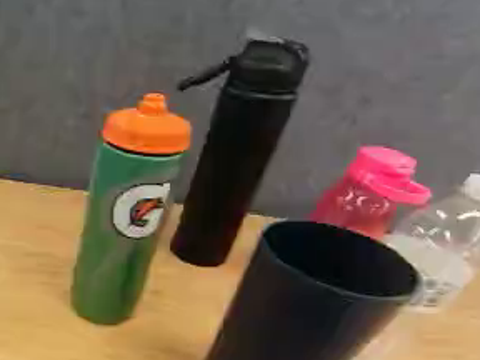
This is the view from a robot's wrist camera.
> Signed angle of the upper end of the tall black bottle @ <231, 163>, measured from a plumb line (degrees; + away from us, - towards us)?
0
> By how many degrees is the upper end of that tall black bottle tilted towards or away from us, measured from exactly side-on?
18° towards us
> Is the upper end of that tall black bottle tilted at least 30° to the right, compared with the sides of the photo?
no
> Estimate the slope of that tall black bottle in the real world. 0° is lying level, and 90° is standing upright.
88°
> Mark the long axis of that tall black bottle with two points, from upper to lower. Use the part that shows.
<276, 39> and <193, 264>
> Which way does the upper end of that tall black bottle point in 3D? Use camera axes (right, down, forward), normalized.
[0.27, -0.91, -0.33]
